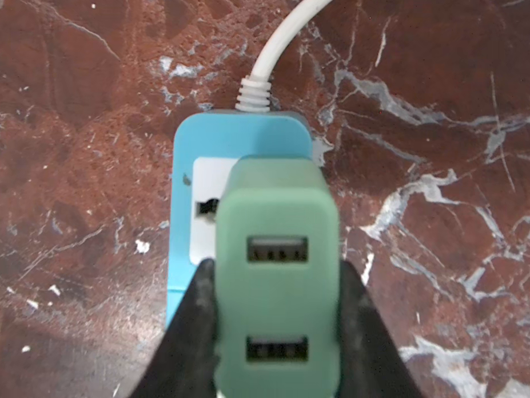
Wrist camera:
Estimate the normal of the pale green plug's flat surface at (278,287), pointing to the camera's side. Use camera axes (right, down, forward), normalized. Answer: [-0.02, 0.27, -0.96]
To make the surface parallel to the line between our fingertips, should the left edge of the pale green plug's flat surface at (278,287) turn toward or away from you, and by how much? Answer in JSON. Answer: {"turn": "toward", "degrees": 1}
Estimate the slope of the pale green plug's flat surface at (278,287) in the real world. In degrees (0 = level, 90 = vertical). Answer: 5°
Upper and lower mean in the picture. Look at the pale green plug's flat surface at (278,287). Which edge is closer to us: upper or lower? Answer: the upper edge
